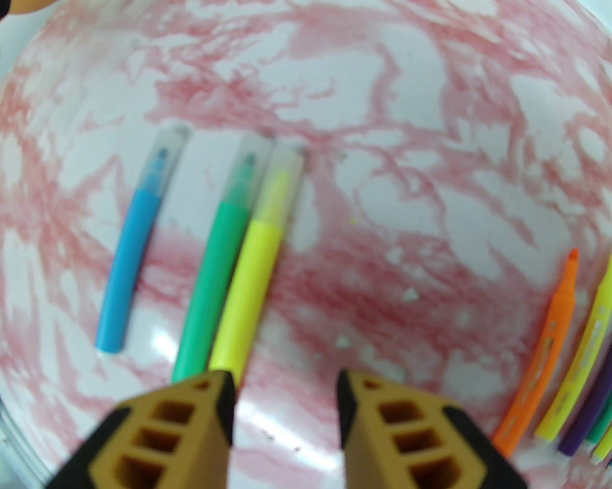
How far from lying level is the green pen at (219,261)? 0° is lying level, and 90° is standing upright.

1°.

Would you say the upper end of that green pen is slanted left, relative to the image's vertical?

No.

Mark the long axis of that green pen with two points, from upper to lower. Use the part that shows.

(261,135) and (185,386)

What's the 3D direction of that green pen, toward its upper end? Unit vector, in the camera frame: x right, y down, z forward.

[0.28, -0.95, 0.11]

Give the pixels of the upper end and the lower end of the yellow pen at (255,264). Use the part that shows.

(291,145) and (222,382)

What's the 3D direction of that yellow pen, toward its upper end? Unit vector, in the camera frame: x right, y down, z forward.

[0.27, -0.96, 0.12]

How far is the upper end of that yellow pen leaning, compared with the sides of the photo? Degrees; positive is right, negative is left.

16

